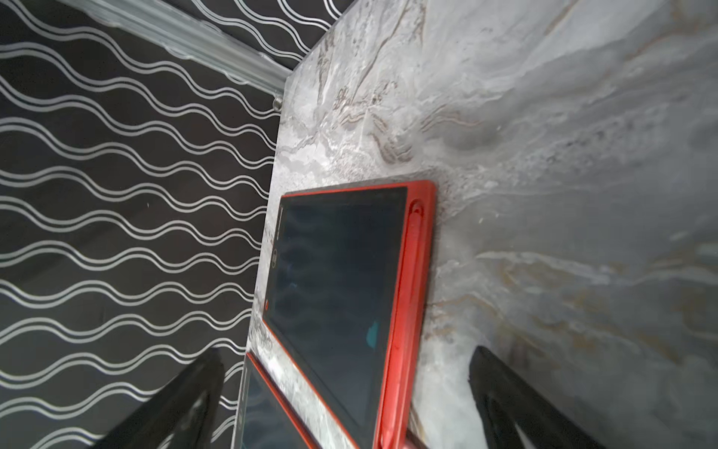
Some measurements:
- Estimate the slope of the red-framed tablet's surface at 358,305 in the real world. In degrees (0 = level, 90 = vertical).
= 1°
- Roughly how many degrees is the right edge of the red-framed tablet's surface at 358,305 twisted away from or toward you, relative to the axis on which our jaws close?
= toward me by 54°
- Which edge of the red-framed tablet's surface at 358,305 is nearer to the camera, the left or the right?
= the right edge
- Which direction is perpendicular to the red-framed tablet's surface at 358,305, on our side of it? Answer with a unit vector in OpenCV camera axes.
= x=-0.79, y=-0.15, z=-0.59
